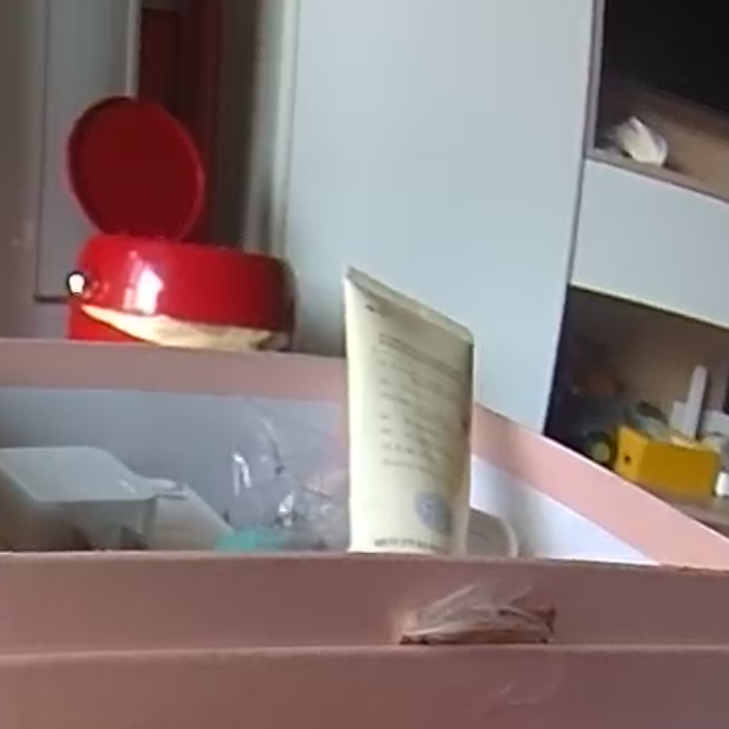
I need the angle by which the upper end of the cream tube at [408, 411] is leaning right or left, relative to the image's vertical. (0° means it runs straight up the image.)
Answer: left by 2°
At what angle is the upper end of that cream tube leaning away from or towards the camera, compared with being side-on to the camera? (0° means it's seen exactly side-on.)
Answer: away by 45°
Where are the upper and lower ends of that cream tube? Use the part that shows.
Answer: [399, 270] and [411, 553]
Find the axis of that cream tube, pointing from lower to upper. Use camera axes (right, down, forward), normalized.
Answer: (0.01, -0.69, 0.73)
